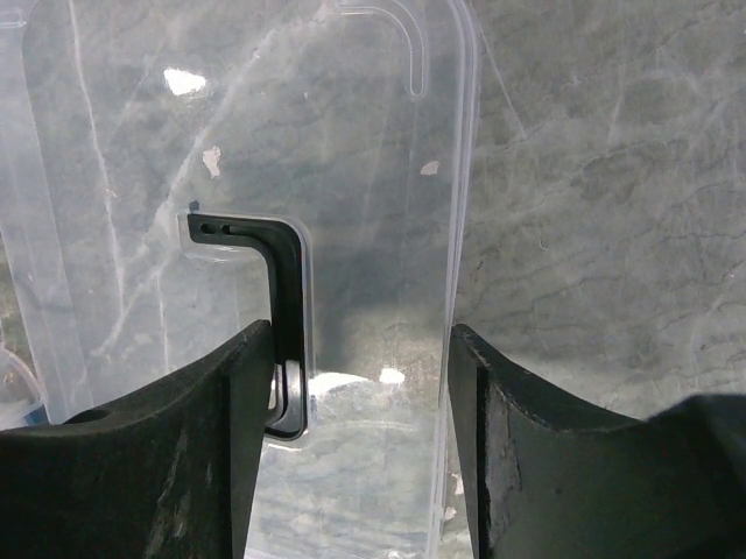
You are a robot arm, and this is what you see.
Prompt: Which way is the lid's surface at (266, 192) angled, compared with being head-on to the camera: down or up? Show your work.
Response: Normal (right, down, forward): [-0.30, 0.31, -0.90]
Result: Down

